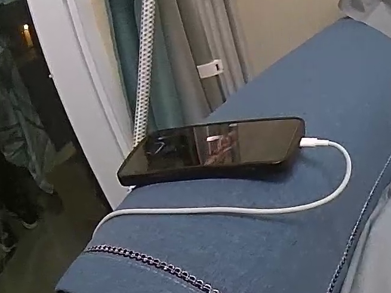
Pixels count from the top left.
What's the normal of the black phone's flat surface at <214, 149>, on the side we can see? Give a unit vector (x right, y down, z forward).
(-0.28, -0.84, -0.46)

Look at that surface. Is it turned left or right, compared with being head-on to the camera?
Left.

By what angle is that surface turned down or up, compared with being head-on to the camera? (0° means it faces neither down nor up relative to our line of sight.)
Up by 60°.

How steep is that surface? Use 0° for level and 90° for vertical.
6°.

